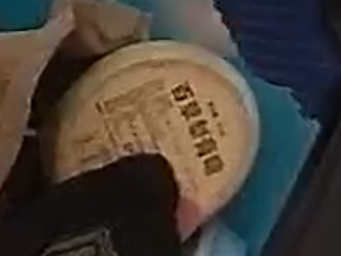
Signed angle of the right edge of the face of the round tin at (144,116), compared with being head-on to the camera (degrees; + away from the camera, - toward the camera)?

5

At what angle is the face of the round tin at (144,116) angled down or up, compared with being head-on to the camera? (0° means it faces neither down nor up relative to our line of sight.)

Down by 4 degrees.

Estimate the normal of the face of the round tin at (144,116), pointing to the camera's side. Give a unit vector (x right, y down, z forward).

[0.11, 0.09, -0.99]

